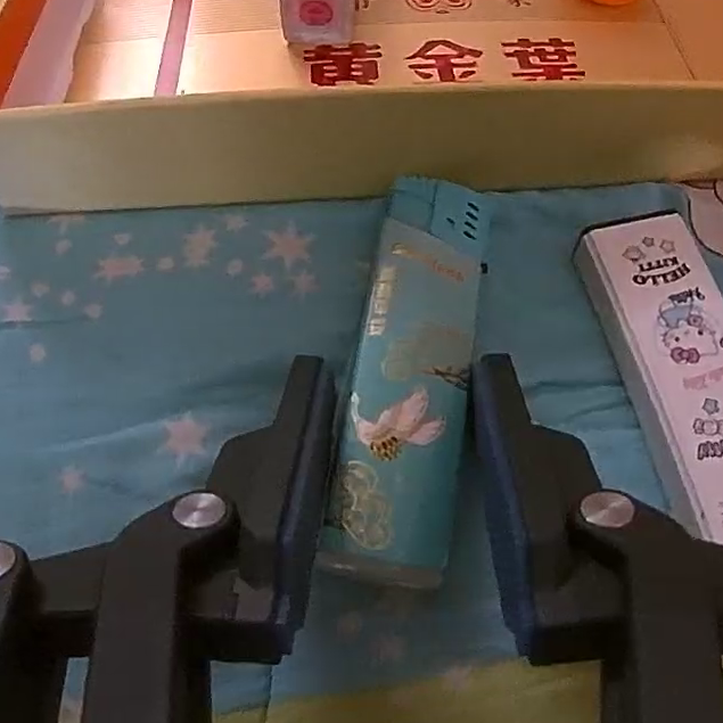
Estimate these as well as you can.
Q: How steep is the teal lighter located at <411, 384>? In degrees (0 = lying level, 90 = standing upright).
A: 3°
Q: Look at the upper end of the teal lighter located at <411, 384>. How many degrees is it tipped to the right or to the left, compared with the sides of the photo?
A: to the right by 7°
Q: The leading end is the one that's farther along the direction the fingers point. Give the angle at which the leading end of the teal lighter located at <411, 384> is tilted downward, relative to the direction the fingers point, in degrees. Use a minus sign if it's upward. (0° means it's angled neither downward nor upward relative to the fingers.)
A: -39
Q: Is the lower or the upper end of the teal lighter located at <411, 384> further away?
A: the upper end
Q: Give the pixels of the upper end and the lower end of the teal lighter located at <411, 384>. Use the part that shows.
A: <435, 180> and <385, 586>
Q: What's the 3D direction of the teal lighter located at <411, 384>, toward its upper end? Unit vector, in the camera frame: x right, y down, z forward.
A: (0.15, -0.92, 0.37)
